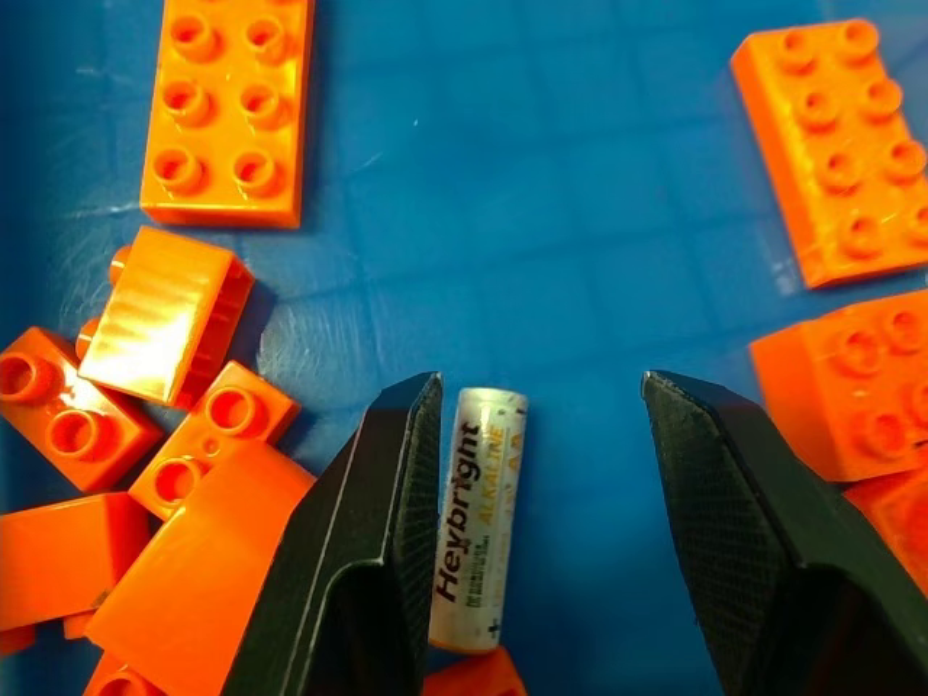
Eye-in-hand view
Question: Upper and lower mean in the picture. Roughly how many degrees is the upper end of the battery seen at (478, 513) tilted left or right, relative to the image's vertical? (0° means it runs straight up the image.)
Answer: right by 8°

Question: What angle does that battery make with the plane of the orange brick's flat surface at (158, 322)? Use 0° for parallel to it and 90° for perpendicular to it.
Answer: 1°

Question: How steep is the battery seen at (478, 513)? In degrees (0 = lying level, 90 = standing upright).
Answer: 2°

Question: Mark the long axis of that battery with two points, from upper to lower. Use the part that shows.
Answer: (495, 388) and (459, 652)

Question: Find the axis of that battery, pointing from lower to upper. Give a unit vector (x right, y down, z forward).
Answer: (0.14, -0.97, 0.21)

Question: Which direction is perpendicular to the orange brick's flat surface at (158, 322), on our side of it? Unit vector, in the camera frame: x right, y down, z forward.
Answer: (0.07, -0.22, -0.97)

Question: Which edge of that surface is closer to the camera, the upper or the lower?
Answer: the lower edge

